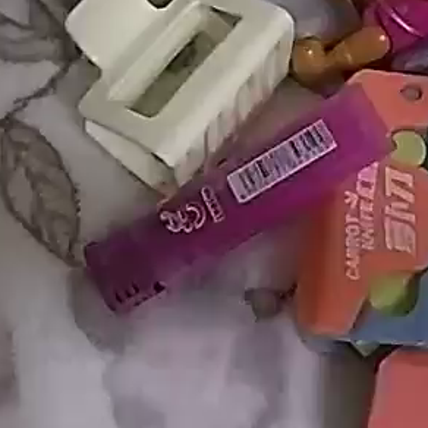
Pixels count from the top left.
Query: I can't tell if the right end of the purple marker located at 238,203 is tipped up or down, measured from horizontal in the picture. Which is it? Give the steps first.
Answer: Ends: right 379,118; left 96,286
Result: Up
